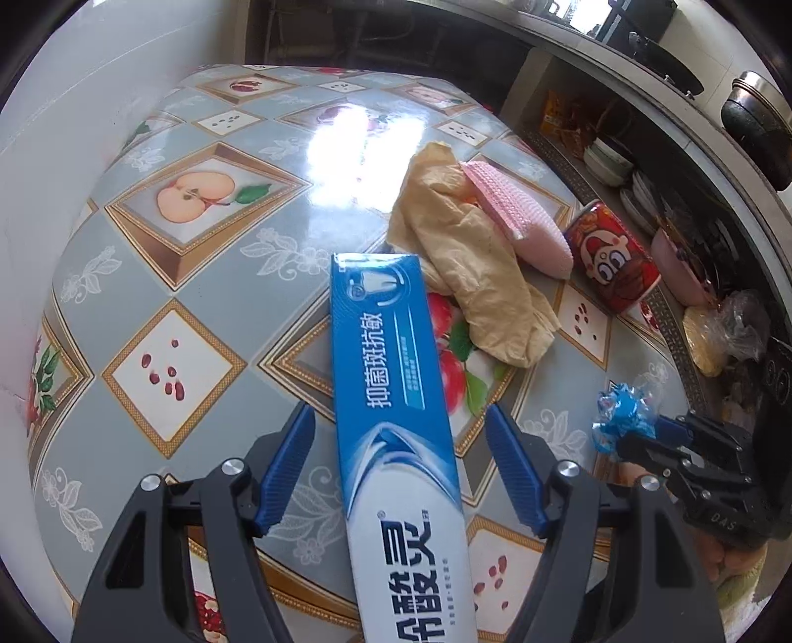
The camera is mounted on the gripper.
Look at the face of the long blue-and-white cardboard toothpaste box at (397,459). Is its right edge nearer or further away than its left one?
Further away.
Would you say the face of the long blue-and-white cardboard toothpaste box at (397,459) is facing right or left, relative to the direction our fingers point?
Right.
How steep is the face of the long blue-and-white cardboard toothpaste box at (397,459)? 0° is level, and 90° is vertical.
3 deg.
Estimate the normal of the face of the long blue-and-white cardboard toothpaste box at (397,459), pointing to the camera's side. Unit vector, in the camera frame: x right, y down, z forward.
[0.18, -0.50, -0.85]
